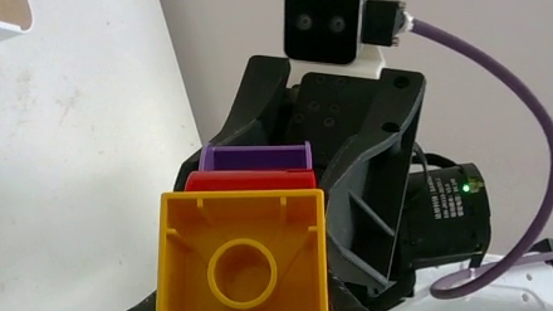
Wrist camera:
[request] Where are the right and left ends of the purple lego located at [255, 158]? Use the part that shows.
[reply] [311, 157] and [198, 159]
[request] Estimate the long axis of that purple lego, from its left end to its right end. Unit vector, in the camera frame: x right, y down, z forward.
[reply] x=0.99, y=-0.02, z=-0.15
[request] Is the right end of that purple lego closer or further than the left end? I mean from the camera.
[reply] closer
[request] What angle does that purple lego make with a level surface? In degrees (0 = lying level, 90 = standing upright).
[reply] 78°
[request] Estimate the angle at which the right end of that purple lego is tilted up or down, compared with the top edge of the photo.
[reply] 1° up
